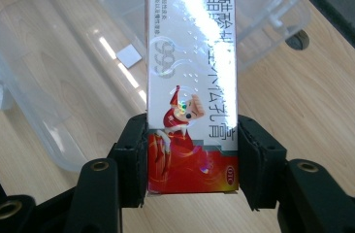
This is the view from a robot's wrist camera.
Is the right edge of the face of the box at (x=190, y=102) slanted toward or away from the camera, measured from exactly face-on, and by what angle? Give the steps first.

Normal (right, down, forward): (0.02, -0.06, -1.00)
Result: Away by 5 degrees

